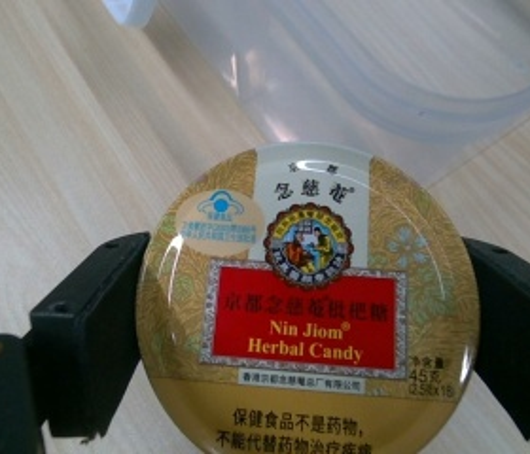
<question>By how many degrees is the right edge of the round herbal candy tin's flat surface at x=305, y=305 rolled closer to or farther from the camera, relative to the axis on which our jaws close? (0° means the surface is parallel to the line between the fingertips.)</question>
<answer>4 deg closer.</answer>
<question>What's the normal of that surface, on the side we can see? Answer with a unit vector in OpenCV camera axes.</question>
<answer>x=-0.04, y=-0.20, z=-0.98</answer>
